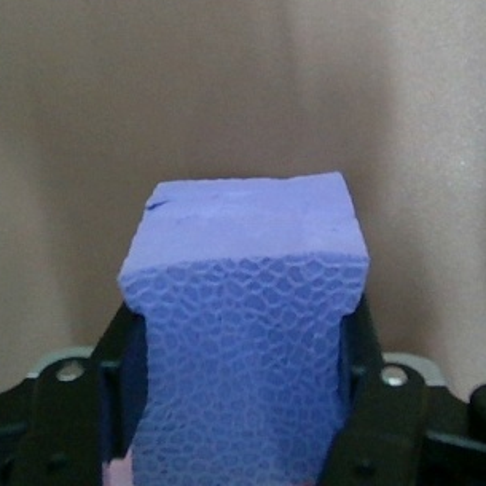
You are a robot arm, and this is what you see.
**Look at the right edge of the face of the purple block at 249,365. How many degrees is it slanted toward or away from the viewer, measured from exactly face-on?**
3 degrees toward the viewer.

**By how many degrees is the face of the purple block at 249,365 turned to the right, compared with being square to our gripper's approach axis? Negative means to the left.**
1

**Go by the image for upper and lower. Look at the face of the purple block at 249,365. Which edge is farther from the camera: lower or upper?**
The lower edge.

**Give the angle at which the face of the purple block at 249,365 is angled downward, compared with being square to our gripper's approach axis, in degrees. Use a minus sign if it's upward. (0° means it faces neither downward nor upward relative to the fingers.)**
3

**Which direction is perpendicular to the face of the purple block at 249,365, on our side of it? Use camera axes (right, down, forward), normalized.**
x=-0.06, y=0.35, z=-0.94

